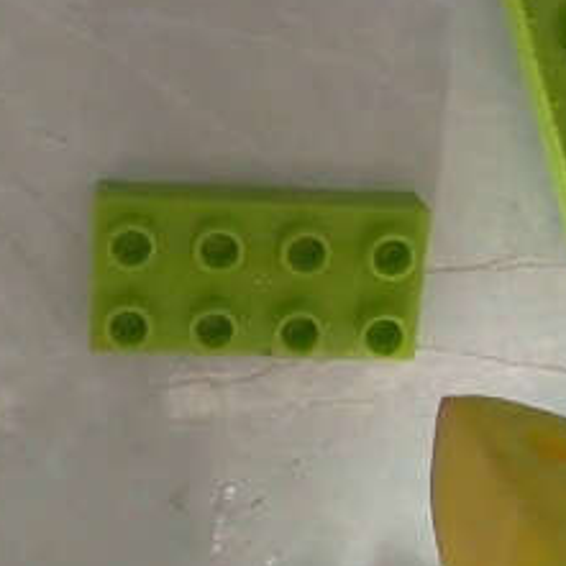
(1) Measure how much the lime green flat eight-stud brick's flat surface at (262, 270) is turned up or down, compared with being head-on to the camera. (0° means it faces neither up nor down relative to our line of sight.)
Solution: Down by 19°
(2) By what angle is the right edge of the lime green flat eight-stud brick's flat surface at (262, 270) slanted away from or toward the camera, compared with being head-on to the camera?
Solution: Away by 6°
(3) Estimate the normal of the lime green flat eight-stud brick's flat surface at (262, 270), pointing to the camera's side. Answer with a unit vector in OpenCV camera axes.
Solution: (0.11, 0.33, -0.94)
